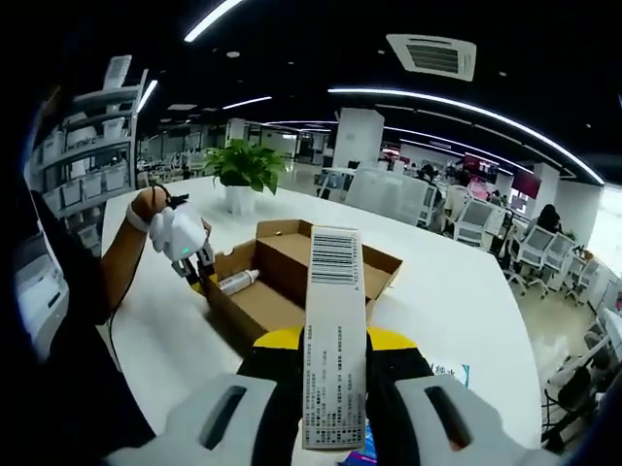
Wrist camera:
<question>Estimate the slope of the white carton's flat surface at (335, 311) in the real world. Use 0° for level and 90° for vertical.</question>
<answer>37°</answer>
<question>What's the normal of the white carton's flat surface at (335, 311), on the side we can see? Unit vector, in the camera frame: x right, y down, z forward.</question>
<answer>x=0.07, y=-0.49, z=-0.87</answer>
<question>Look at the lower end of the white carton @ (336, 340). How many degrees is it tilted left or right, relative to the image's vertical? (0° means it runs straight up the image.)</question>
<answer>0°</answer>
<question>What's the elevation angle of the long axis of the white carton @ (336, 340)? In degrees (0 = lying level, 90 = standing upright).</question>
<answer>35°</answer>
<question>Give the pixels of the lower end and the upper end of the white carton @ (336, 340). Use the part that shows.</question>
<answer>(336, 451) and (334, 225)</answer>
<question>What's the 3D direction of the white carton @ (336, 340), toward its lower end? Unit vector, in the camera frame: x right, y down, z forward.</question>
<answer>x=-0.04, y=0.85, z=-0.53</answer>
